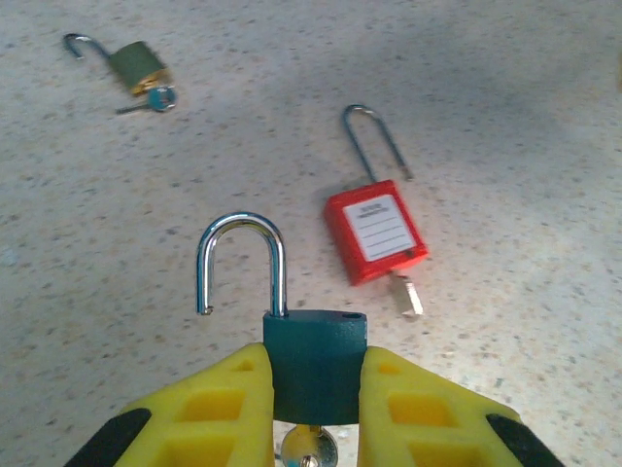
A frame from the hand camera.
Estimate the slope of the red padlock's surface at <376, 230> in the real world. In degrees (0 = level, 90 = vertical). 2 degrees.
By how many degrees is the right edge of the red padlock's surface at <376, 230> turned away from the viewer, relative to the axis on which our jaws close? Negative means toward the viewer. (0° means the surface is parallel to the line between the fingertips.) 10
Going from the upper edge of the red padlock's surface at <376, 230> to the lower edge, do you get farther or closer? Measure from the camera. Closer.
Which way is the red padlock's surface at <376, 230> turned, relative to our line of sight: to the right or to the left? To the right.
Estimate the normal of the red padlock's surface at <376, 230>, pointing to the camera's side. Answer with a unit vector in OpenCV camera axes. x=0.15, y=-0.34, z=-0.93
